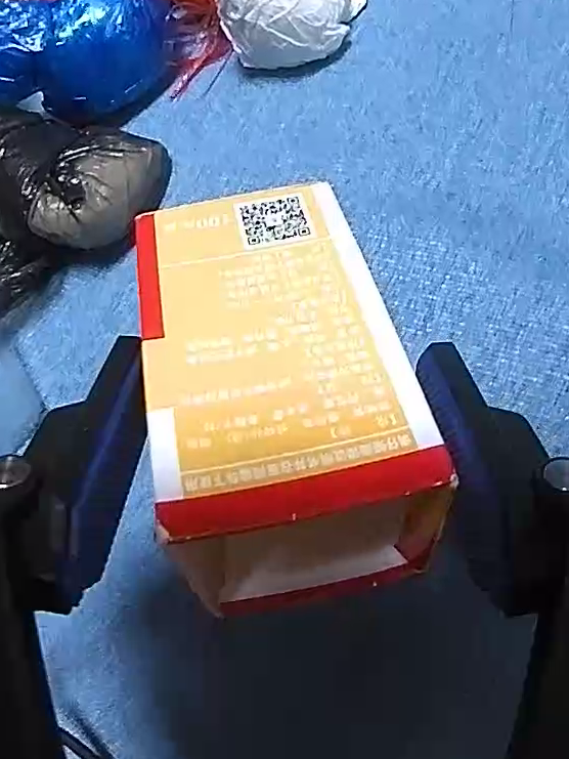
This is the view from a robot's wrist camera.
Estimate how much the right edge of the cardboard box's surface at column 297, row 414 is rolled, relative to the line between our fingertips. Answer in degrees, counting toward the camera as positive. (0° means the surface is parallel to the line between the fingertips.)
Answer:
1
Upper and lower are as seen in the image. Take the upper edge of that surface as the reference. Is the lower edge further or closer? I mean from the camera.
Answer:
Closer.
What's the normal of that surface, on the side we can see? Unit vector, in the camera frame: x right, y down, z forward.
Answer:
x=-0.01, y=-0.62, z=-0.79
